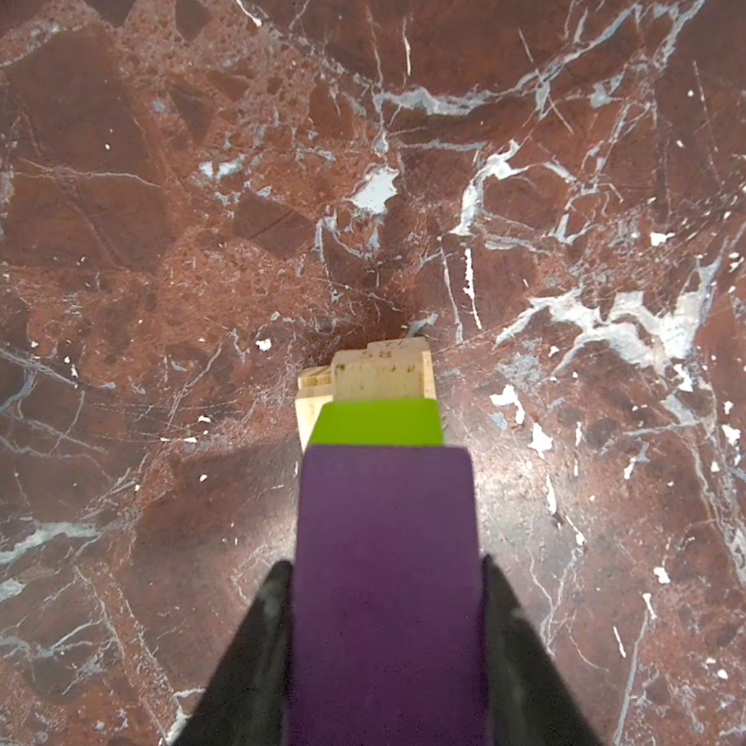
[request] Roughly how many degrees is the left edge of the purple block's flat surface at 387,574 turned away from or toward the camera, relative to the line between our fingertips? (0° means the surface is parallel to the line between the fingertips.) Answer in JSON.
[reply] {"direction": "away", "degrees": 3}
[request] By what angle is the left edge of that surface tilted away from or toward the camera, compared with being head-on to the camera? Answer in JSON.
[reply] {"direction": "away", "degrees": 2}
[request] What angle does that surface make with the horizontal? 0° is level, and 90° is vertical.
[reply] 36°
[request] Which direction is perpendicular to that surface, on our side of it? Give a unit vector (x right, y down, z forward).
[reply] [-0.06, -0.34, -0.94]
